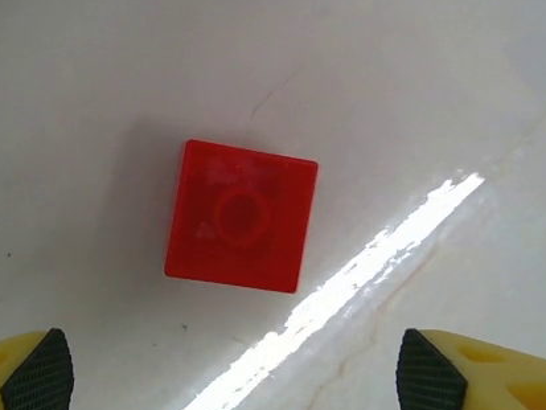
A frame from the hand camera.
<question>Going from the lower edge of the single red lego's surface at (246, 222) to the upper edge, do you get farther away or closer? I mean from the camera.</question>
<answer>Closer</answer>
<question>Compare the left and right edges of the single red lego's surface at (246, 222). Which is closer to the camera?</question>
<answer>Left</answer>
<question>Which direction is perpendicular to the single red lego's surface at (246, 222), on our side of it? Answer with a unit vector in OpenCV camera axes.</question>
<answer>[0.22, 0.15, -0.96]</answer>
